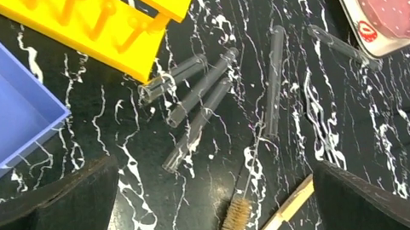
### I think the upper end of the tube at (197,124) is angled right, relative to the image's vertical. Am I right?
yes

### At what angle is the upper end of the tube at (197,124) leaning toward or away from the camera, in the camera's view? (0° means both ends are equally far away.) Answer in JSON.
{"direction": "away", "degrees": 27}

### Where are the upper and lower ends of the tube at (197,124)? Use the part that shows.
(227,79) and (167,171)

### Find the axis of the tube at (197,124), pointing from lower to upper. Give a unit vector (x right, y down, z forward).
[0.48, -0.73, 0.48]

